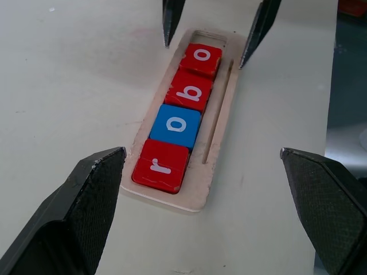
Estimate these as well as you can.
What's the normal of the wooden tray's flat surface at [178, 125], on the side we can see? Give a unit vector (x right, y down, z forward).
x=0.05, y=-0.46, z=-0.89
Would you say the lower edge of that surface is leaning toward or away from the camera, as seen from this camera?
Toward the camera.
